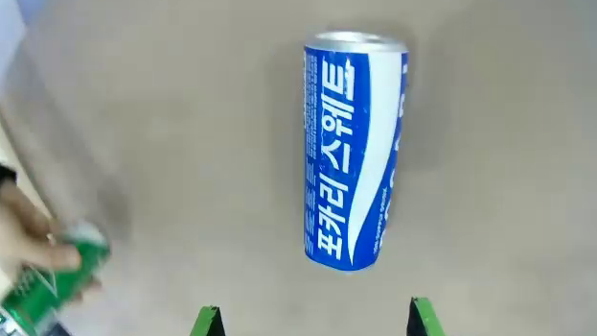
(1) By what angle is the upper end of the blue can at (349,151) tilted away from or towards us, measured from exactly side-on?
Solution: Towards by 27°.
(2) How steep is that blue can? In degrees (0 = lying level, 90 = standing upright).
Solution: 0°.
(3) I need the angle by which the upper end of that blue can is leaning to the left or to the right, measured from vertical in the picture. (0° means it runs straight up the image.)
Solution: Right by 4°.
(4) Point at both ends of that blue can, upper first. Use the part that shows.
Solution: (355,32) and (339,270)
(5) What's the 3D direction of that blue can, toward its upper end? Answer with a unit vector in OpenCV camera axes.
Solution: [-0.01, -0.89, -0.45]
